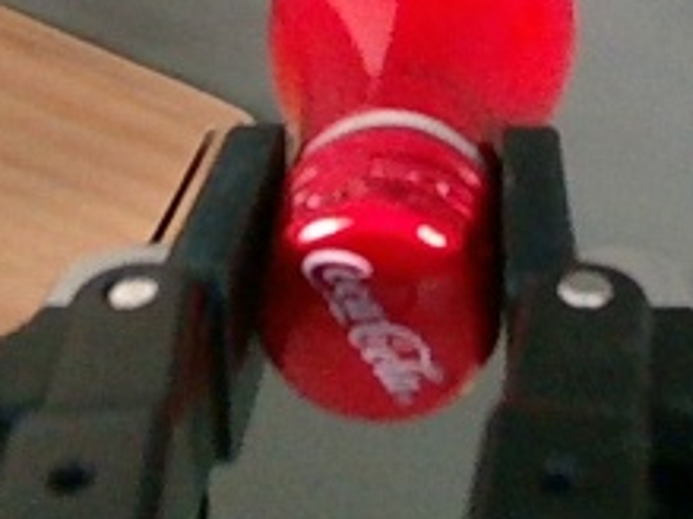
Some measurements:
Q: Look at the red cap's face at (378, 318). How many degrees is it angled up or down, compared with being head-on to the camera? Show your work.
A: Normal (right, down, forward): x=-0.03, y=0.64, z=-0.77
Result: Down by 42 deg
